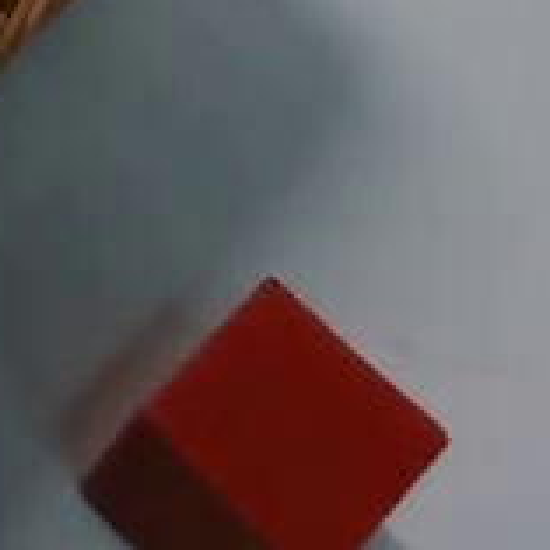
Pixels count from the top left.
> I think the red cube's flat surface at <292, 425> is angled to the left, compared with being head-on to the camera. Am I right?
No
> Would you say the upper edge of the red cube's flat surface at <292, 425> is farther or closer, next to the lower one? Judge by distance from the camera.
Farther
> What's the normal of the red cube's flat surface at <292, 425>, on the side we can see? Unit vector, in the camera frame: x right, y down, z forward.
(0.35, -0.39, -0.85)
